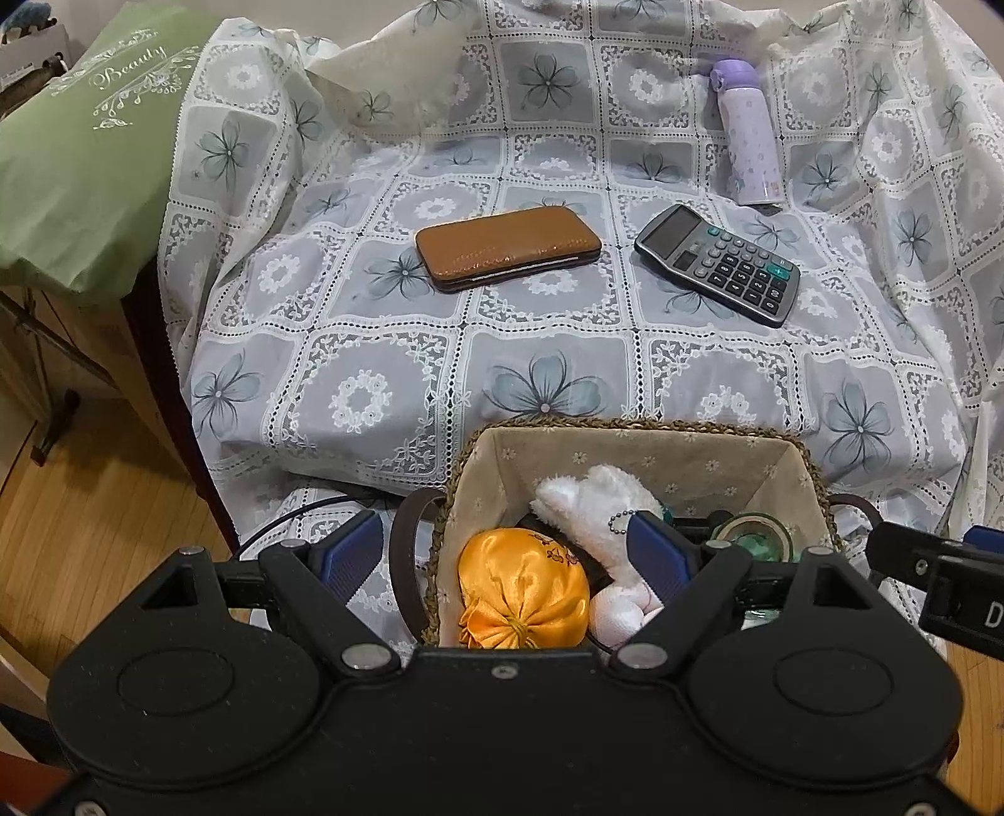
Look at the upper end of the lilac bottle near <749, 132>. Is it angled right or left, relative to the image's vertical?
left
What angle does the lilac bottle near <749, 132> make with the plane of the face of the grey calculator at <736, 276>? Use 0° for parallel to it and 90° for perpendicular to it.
57 deg
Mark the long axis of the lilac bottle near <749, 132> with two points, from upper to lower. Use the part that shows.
<733, 58> and <759, 208>
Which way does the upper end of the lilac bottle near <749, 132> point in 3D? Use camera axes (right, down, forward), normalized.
[-0.16, -0.92, -0.35]
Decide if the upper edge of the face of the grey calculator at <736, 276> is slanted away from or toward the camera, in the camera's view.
away
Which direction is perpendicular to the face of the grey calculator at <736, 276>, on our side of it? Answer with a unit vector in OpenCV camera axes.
[-0.01, -0.61, -0.79]
